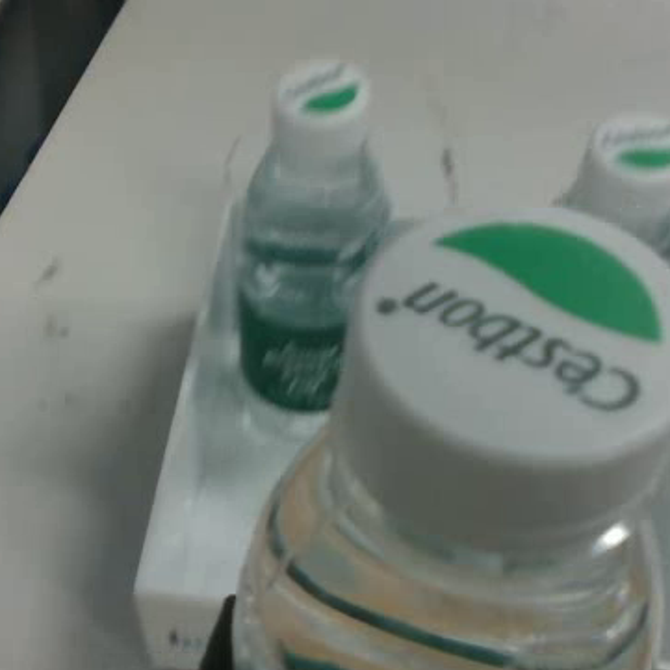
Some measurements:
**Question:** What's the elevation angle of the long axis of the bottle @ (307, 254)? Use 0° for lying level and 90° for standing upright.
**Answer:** 81°.

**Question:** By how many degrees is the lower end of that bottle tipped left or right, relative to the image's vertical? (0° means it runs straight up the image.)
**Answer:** 9° left.

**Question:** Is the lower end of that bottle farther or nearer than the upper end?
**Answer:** Farther.

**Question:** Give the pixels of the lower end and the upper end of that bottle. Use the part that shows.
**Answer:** (278, 433) and (338, 61)

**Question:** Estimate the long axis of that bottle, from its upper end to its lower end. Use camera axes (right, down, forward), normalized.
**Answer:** x=-0.13, y=0.70, z=0.70

